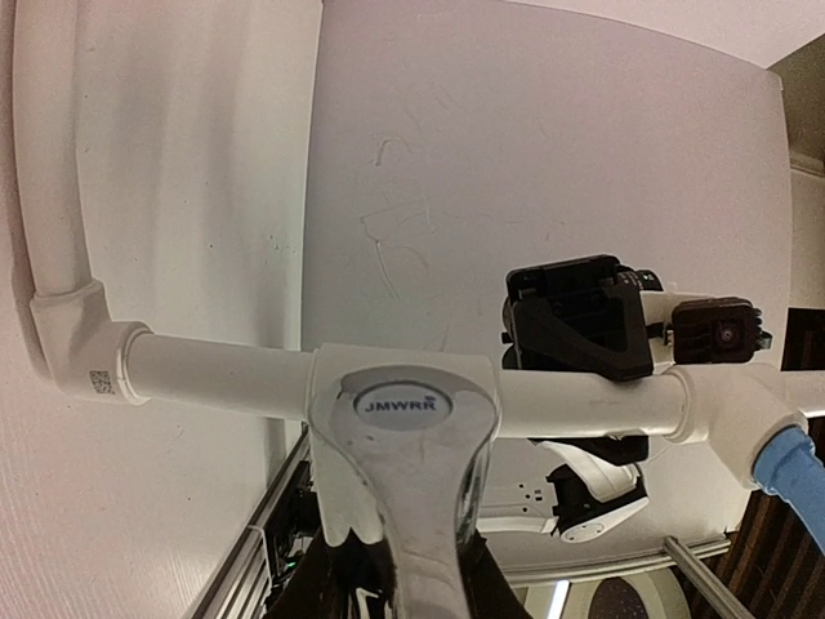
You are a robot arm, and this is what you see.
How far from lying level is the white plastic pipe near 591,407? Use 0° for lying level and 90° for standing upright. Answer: 86°
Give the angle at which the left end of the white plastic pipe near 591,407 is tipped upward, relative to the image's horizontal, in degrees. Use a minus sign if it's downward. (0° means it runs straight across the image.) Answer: 1
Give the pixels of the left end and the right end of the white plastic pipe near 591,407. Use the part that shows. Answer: 497,404 and 686,407
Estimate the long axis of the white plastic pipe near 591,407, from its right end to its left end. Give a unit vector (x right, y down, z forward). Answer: [-0.99, -0.09, -0.05]
